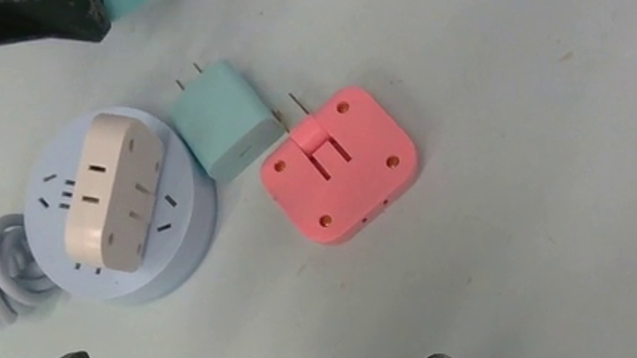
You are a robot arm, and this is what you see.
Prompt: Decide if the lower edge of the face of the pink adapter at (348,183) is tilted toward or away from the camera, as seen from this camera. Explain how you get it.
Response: Normal (right, down, forward): (-0.28, -0.25, -0.93)
Result: Toward.

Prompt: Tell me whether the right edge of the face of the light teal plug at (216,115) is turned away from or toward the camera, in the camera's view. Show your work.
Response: Normal (right, down, forward): (-0.28, -0.25, -0.93)
Result: Toward.

